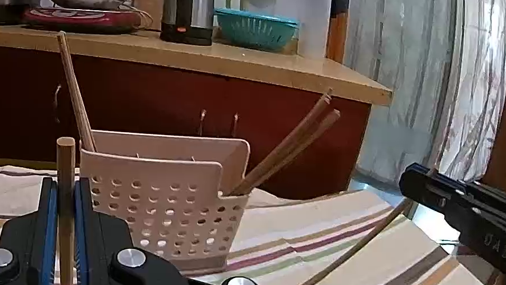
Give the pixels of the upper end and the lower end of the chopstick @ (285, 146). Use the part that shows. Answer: (333, 92) and (233, 197)
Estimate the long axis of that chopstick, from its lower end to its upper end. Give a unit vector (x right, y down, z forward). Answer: (0.62, -0.64, -0.46)
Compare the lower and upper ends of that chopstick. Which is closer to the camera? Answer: the upper end
